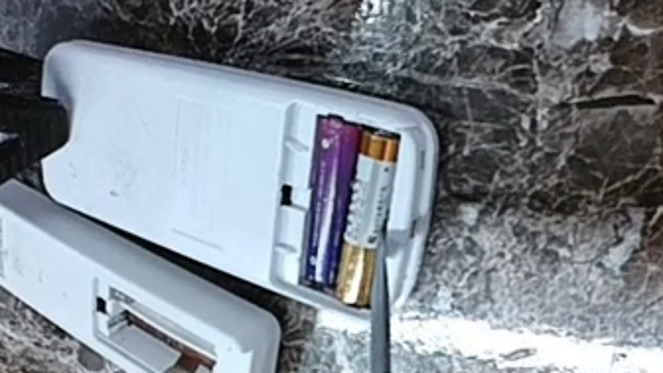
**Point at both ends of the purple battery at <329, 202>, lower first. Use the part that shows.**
<318, 287> and <340, 117>

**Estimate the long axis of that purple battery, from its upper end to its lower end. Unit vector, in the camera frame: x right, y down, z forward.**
[-0.12, 0.94, 0.32]

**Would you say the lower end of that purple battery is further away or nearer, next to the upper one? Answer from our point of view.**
further away

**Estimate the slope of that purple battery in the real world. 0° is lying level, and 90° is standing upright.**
2°

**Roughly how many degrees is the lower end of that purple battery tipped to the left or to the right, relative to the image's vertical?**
7° left

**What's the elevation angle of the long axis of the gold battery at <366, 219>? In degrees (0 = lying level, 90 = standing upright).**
1°

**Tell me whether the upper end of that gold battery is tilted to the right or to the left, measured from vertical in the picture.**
right

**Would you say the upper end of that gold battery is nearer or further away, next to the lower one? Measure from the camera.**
nearer

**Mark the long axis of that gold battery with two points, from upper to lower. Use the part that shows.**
<382, 132> and <350, 305>

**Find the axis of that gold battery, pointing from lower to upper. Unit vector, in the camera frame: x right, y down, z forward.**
[0.15, -0.94, -0.32]

